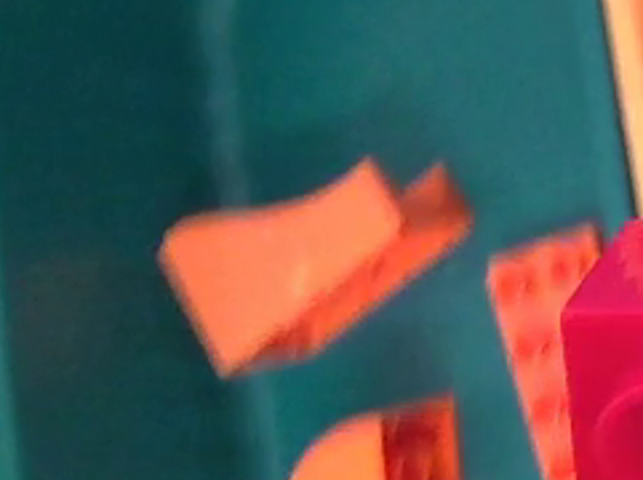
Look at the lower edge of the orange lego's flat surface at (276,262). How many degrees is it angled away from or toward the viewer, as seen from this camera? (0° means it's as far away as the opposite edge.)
away by 5 deg
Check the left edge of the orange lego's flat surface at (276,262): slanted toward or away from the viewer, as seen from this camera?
away
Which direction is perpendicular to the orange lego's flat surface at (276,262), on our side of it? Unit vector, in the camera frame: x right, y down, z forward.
[-0.64, 0.05, -0.77]
